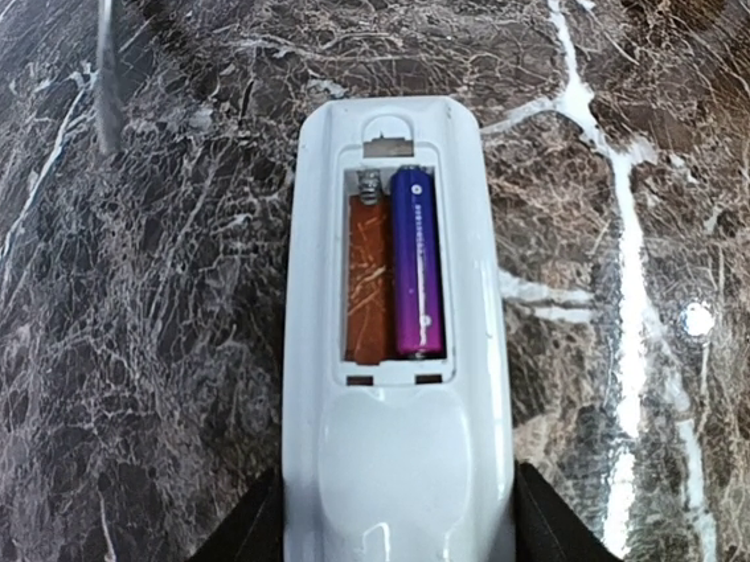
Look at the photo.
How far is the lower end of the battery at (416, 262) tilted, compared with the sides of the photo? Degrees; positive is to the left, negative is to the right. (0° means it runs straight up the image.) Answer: -3
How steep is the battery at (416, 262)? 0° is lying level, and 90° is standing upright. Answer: 0 degrees
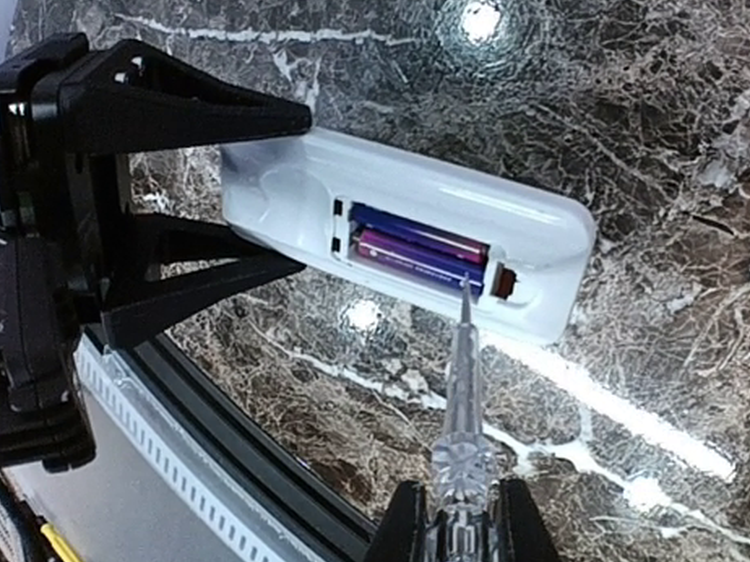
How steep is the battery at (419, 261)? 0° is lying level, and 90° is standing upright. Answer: 8 degrees
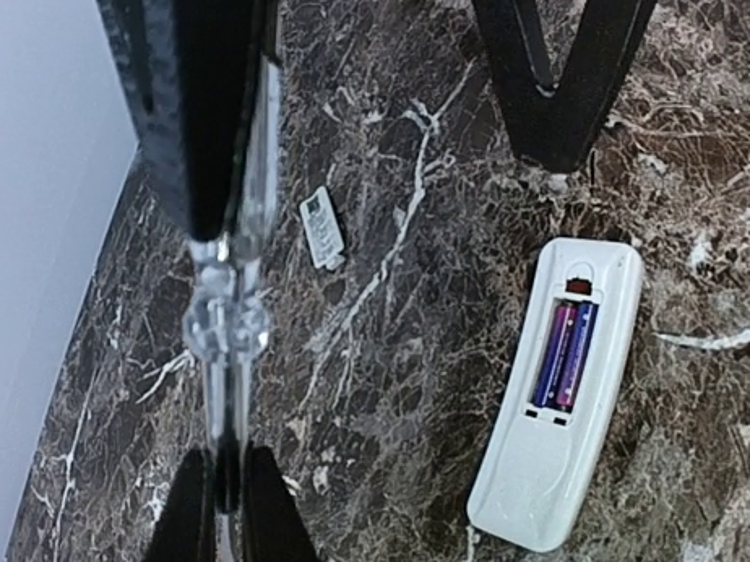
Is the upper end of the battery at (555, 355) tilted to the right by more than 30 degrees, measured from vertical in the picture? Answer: Nope
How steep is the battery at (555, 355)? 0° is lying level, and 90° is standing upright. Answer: 0 degrees
